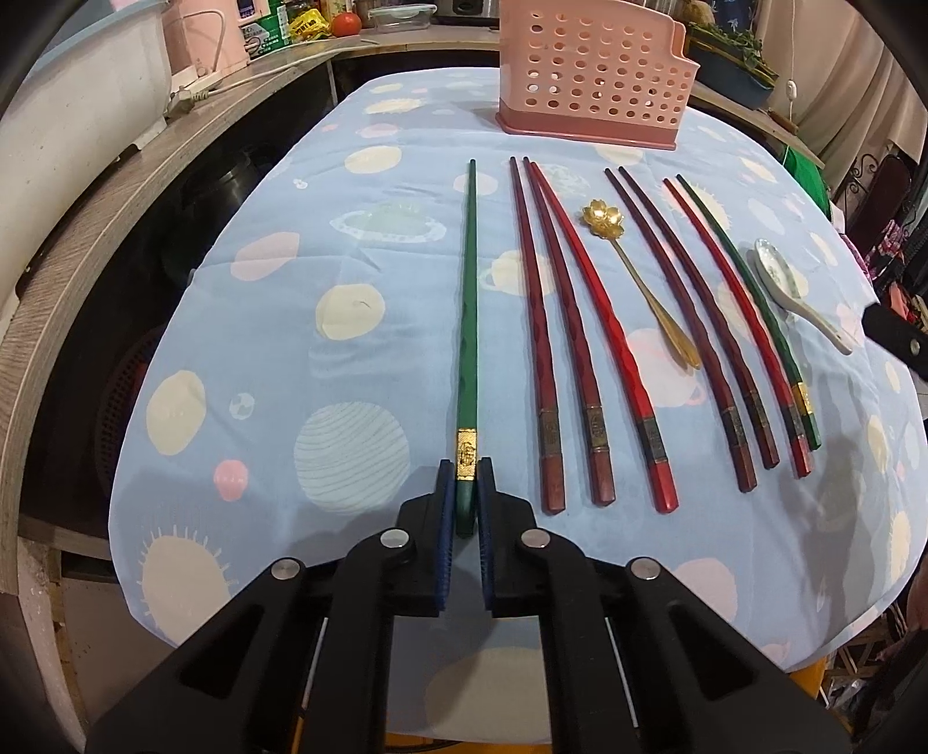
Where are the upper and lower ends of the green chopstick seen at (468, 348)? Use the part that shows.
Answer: (472, 160) and (463, 537)
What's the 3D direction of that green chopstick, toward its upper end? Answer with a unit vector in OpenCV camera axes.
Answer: x=0.03, y=-0.88, z=0.48
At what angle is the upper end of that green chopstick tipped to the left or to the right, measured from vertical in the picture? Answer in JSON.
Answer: {"direction": "right", "degrees": 1}
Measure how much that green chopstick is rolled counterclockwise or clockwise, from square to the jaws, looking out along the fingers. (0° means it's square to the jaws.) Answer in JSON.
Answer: {"direction": "CW", "degrees": 2}
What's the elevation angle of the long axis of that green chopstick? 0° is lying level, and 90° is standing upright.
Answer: 1 degree
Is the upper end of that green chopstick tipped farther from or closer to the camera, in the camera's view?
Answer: Farther
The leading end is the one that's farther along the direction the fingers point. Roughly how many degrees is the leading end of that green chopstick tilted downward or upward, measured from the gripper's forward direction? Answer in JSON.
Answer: {"direction": "up", "degrees": 46}
